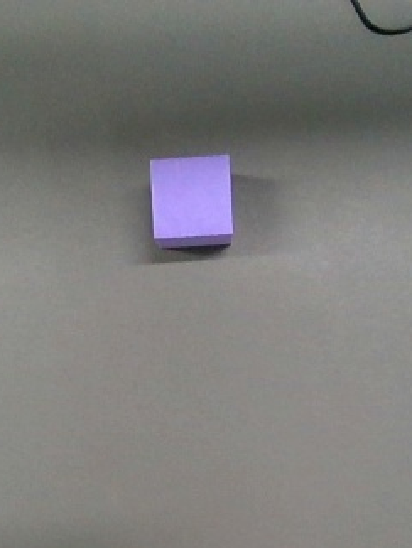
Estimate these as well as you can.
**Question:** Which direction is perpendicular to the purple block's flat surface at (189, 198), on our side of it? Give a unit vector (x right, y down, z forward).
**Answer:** [-0.01, -0.07, -1.00]

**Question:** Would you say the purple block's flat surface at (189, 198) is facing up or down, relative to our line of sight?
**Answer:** Up.

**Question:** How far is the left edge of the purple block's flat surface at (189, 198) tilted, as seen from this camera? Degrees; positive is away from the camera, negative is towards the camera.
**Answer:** 2

